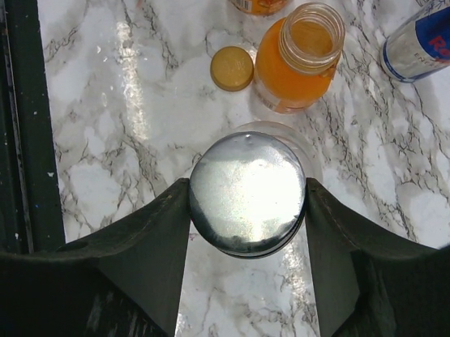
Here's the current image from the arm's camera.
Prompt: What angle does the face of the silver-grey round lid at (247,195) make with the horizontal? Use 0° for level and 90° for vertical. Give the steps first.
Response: Normal (right, down, forward): x=-0.16, y=-0.21, z=-0.96
Up: x=-0.03, y=0.00, z=-1.00
Result: 15 degrees

